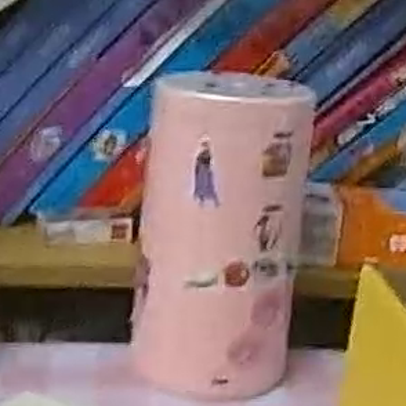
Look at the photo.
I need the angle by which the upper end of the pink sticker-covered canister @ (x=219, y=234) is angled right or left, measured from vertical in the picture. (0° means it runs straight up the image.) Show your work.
Ends: upper (x=238, y=70); lower (x=203, y=400)
Result: Right by 6 deg.
